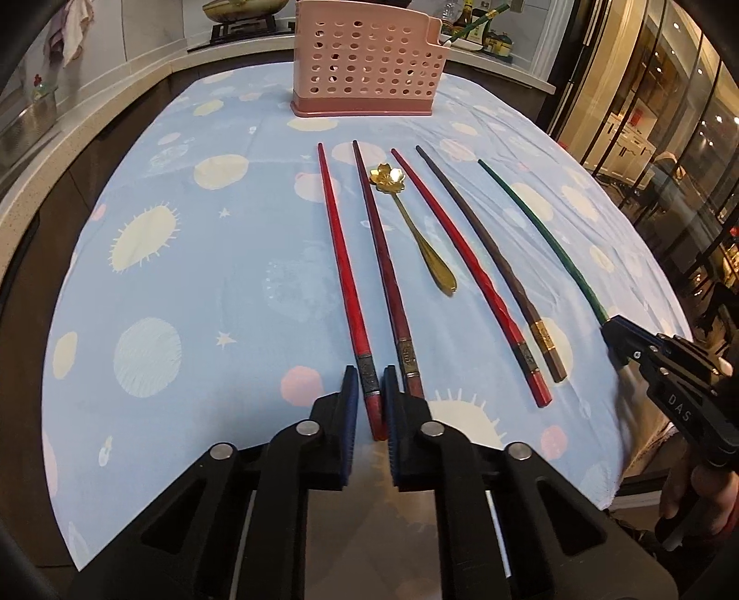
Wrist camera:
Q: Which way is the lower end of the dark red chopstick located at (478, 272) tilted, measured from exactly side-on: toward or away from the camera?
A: Toward the camera
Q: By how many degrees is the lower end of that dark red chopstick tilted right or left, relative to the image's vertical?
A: 31 degrees right
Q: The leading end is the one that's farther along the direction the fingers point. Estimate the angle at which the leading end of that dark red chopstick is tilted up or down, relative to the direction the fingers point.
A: 45 degrees up
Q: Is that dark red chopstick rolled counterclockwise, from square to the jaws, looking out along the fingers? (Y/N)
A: Y
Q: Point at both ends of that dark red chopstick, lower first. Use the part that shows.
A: (546, 406) and (392, 149)
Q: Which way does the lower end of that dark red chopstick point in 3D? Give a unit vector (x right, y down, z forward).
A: x=0.31, y=0.83, z=-0.47
